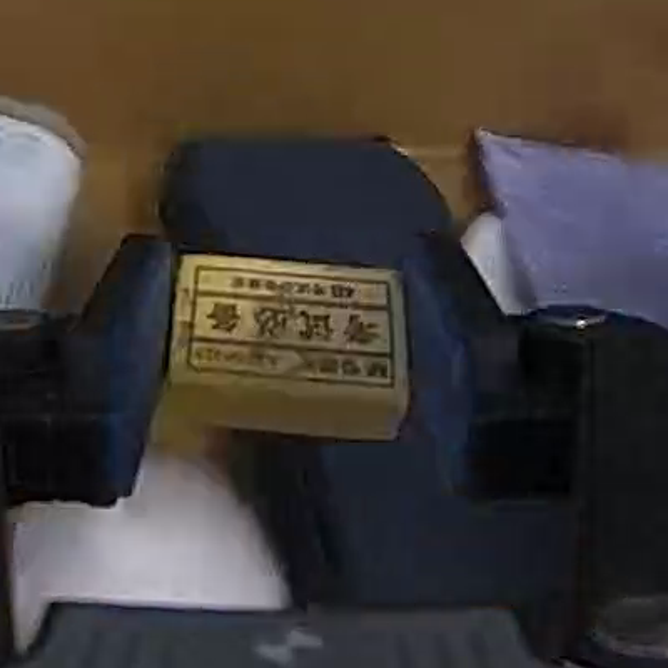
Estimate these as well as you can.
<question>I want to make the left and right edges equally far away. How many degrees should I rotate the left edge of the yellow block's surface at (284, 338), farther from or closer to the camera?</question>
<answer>turn it farther from the camera by 1°</answer>
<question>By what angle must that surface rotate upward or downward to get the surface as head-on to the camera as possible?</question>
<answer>turn it down by 27°</answer>
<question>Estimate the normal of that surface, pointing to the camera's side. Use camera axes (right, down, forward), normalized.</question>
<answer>(0.05, -0.46, -0.88)</answer>
